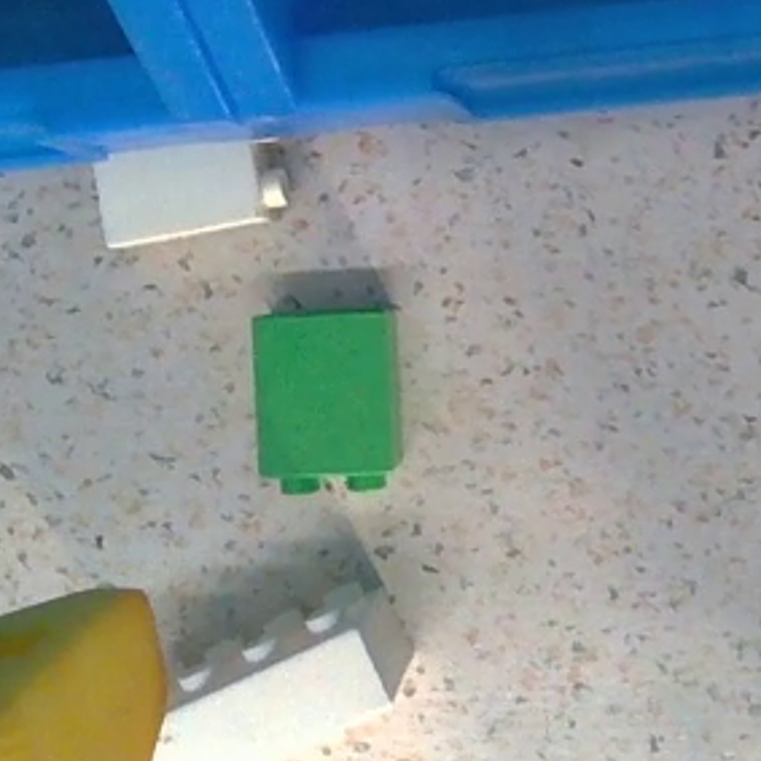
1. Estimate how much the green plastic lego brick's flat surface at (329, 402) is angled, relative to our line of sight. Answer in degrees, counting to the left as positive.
13
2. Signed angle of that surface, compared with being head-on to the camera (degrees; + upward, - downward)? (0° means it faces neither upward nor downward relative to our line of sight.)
-7
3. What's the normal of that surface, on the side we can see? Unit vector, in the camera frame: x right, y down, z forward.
[-0.17, 0.10, -0.98]
